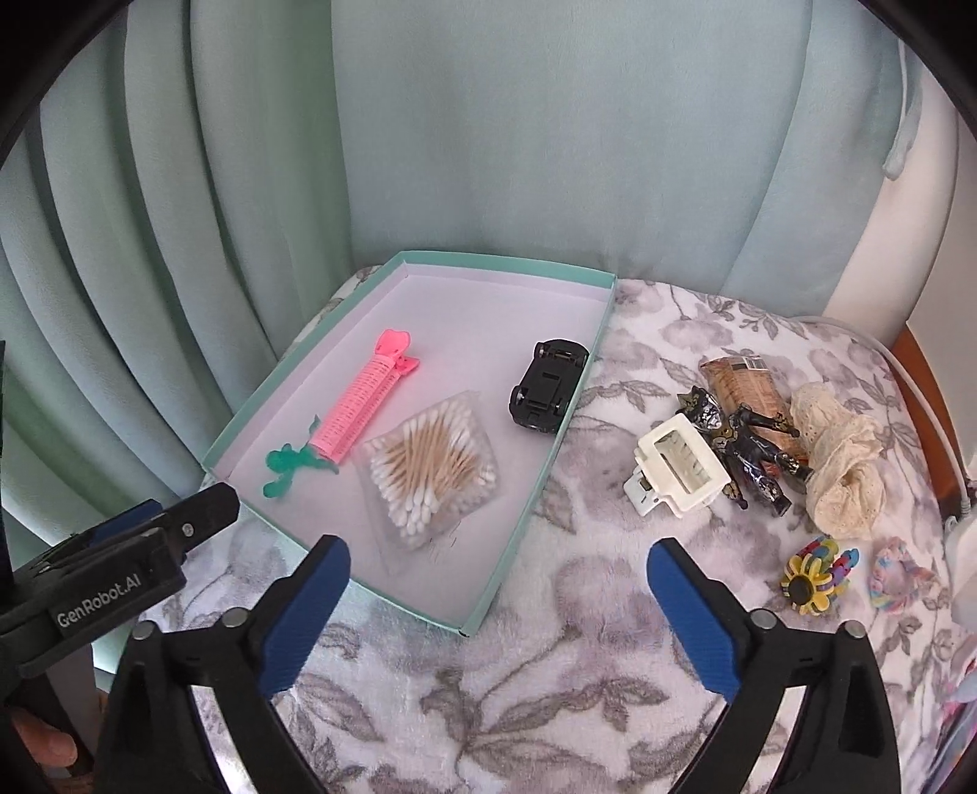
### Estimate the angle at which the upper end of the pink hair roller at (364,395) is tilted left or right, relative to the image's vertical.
35° right

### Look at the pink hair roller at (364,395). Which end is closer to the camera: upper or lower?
The lower end

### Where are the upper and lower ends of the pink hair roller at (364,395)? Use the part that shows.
(409,333) and (323,458)

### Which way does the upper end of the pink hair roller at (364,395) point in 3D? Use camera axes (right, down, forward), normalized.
(0.38, -0.75, 0.54)

